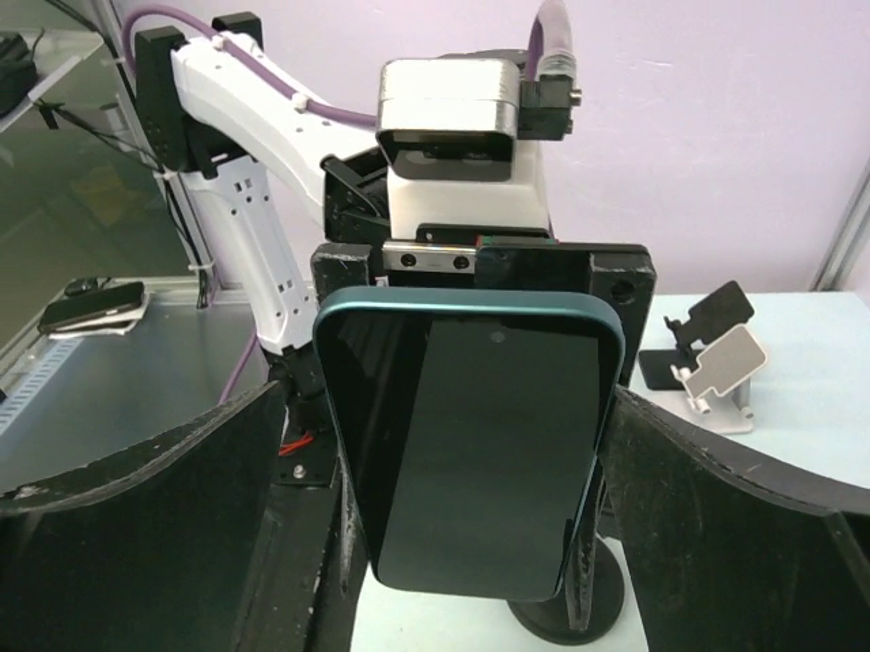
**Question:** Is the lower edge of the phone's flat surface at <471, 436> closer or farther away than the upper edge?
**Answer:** Farther away.

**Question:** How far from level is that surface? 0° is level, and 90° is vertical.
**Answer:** 88 degrees.

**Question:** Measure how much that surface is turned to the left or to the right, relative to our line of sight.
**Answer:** Left by 5 degrees.

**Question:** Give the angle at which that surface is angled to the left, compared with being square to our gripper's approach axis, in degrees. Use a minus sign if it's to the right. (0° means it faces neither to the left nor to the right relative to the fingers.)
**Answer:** 5

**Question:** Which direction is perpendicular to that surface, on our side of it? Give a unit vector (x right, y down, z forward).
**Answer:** [-0.10, 0.66, -0.75]

